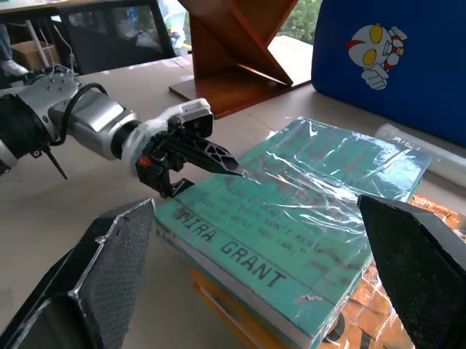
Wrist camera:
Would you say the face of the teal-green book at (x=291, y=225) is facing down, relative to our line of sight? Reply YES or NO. NO
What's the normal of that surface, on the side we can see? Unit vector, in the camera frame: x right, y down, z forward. x=-0.06, y=-0.78, z=-0.63
